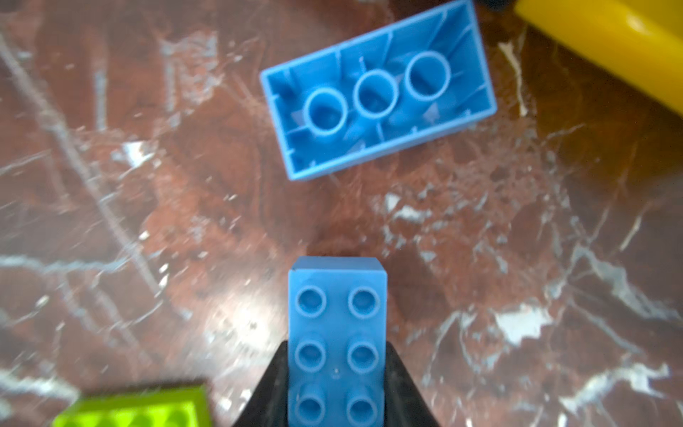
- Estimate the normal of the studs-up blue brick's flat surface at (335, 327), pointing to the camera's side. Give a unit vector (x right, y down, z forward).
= (0.01, 0.01, -1.00)
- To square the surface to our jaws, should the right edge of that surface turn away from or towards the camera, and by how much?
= Turn it 1° away from the camera
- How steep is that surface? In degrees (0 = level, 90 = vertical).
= 4°
